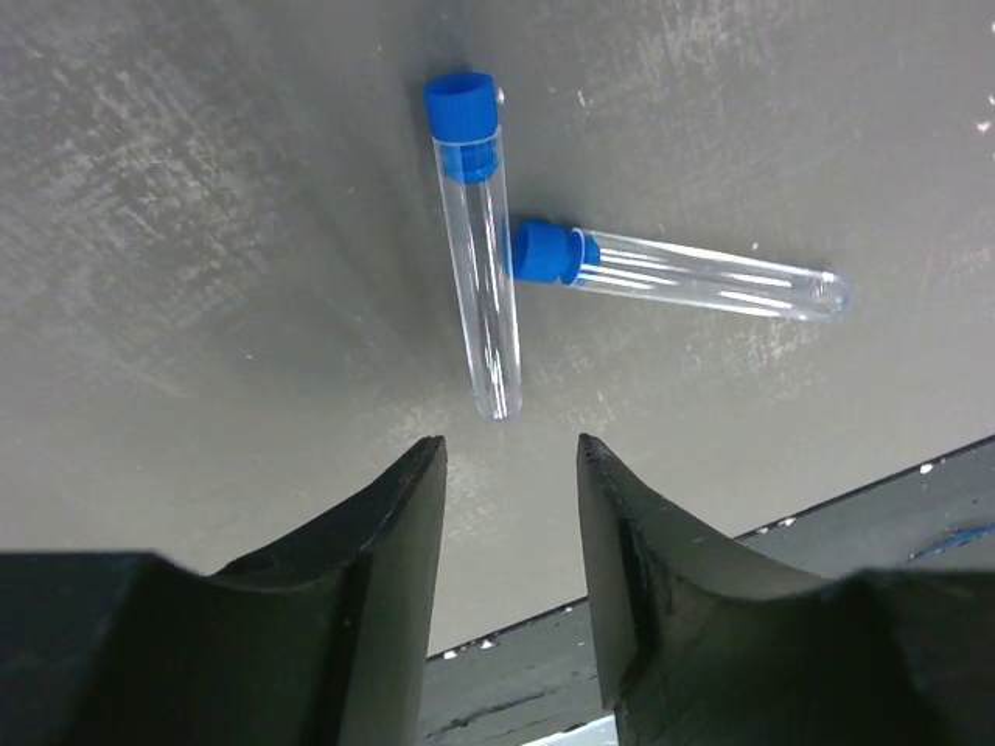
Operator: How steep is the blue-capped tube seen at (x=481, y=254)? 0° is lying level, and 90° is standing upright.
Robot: 6°
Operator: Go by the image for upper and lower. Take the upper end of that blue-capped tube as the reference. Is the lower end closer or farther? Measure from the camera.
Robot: farther
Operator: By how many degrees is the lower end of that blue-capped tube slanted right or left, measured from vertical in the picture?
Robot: right by 7°
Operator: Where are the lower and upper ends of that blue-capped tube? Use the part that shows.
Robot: (x=503, y=419) and (x=458, y=73)
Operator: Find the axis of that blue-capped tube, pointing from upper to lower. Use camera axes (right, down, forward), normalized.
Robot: x=0.09, y=0.67, z=0.74
